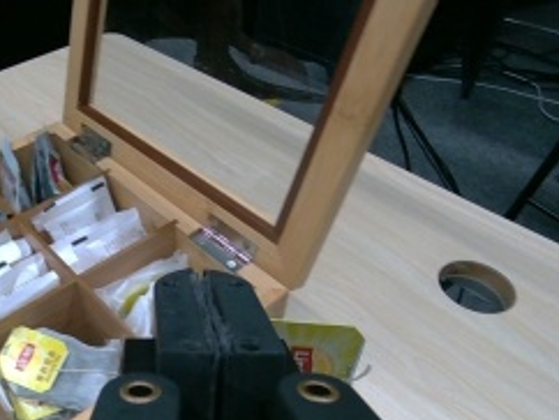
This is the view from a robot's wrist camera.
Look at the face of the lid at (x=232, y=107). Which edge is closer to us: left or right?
The right edge.
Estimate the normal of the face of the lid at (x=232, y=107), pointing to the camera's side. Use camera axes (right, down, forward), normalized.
x=-0.57, y=0.16, z=-0.80
